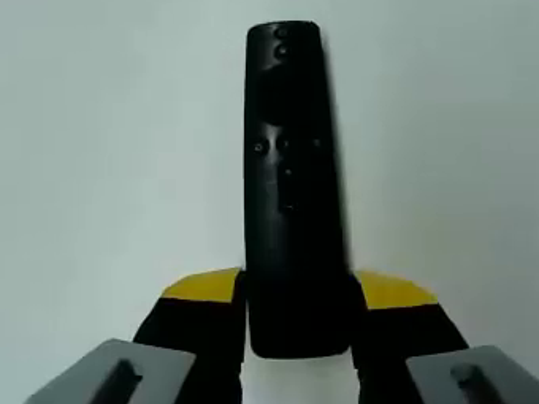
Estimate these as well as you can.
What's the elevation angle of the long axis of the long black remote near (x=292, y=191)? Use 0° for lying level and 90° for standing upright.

1°

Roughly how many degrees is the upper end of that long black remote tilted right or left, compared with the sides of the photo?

left by 3°

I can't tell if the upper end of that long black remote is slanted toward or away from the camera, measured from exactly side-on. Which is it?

away from the camera

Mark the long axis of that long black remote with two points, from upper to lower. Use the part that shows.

(x=284, y=22) and (x=302, y=357)

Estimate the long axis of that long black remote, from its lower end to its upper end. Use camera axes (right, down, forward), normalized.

(-0.03, -0.98, 0.19)

